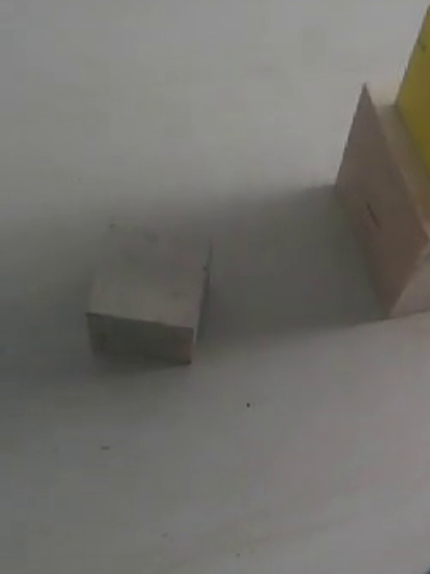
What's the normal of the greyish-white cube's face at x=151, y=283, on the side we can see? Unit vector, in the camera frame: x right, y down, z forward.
[0.04, -0.44, -0.90]

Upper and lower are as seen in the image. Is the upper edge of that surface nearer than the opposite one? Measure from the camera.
Nope

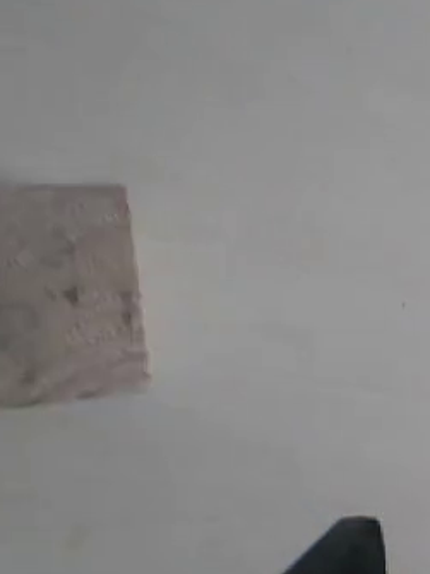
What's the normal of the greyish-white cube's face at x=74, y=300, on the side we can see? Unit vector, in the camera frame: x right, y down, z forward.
[0.12, -0.12, -0.99]

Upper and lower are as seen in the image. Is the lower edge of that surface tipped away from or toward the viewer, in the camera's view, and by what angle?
Toward by 6 degrees

